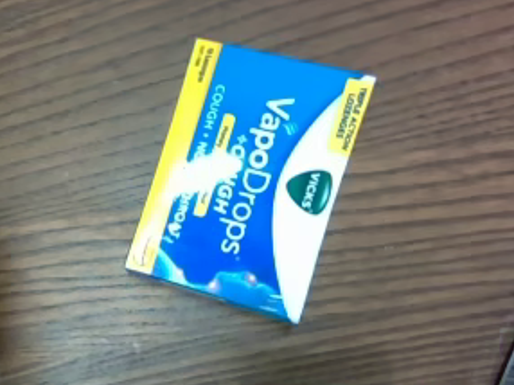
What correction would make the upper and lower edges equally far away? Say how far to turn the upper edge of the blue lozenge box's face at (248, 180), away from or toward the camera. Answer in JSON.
{"turn": "toward", "degrees": 14}
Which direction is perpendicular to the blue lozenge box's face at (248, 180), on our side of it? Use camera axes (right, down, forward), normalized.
[0.10, -0.21, -0.97]
